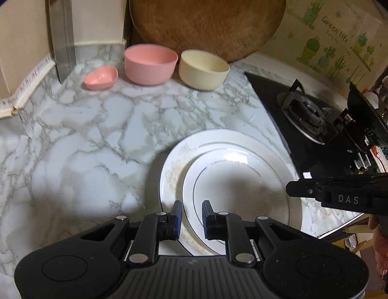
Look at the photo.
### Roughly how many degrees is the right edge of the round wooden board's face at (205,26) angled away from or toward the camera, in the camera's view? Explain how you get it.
Normal (right, down, forward): (0.23, 0.83, -0.51)
Result: Away by 17°

